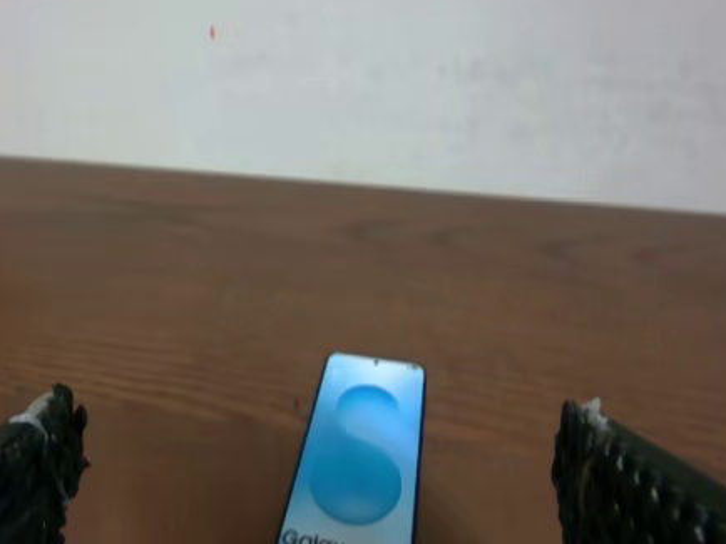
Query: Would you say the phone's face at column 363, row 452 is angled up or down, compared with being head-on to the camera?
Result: up
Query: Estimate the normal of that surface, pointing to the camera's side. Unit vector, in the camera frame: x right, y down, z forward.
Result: (0.05, -0.79, -0.61)
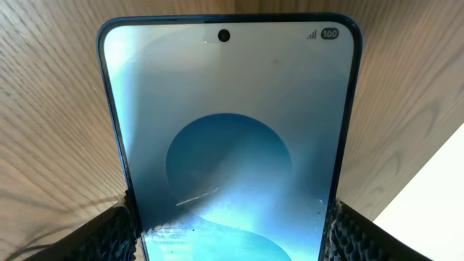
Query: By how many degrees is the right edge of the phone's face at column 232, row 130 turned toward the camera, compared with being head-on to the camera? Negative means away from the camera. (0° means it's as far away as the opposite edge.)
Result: 1
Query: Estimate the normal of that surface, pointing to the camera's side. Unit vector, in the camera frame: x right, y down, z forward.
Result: (-0.02, 0.37, -0.93)
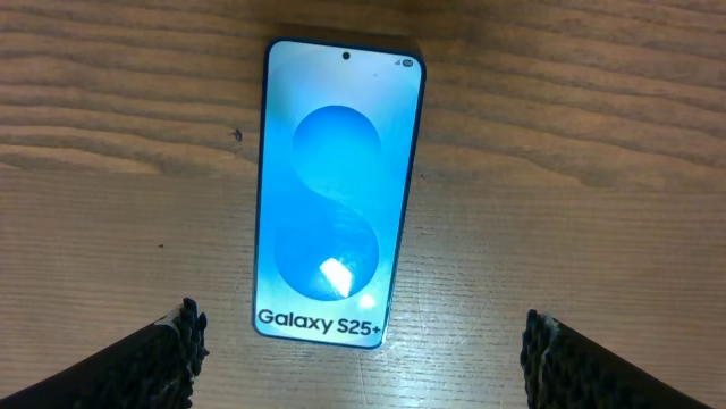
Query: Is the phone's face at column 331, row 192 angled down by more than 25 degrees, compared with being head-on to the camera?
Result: no
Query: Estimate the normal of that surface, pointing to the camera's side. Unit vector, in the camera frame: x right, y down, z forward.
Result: (-0.02, 0.26, -0.97)
